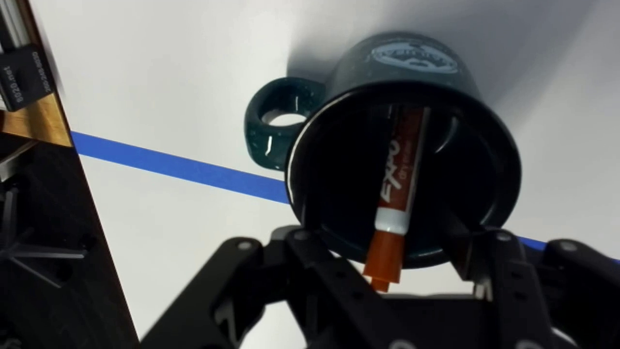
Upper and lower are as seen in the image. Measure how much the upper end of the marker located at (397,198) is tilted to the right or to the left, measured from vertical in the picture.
11 deg to the right
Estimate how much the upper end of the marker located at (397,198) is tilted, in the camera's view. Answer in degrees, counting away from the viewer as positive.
8
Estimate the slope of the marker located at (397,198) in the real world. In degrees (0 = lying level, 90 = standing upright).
45 deg
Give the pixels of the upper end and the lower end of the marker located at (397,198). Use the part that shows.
(415,106) and (380,291)
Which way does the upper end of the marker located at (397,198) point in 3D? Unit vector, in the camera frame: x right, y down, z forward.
(0.22, -0.97, 0.14)
